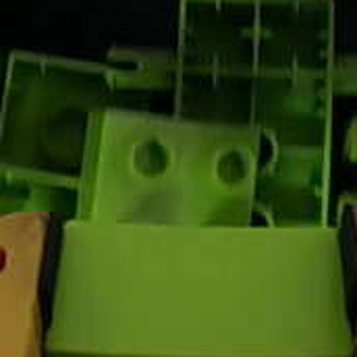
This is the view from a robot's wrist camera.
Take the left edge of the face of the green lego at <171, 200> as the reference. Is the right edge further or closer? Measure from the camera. further
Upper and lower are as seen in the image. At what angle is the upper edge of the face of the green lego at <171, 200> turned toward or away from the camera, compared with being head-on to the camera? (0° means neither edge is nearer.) 2° away
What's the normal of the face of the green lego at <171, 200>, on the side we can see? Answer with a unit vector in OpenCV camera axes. (0.25, -0.06, -0.97)
